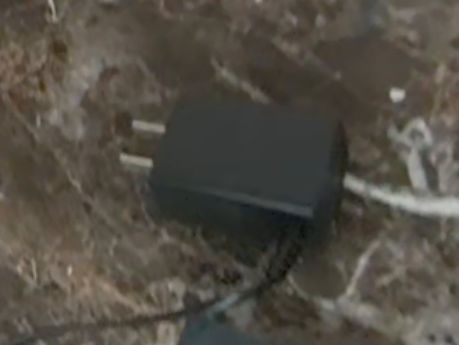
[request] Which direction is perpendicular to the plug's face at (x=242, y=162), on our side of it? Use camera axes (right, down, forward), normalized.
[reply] (-0.20, -0.37, -0.91)
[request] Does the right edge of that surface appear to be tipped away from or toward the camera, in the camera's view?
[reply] toward
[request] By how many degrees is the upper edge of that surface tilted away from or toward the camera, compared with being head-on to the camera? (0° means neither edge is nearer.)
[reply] 22° away
